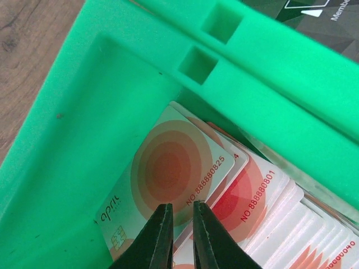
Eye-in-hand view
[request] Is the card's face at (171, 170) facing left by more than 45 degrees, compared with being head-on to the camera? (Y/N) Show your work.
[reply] Normal (right, down, forward): [-0.42, -0.21, -0.88]
Result: N
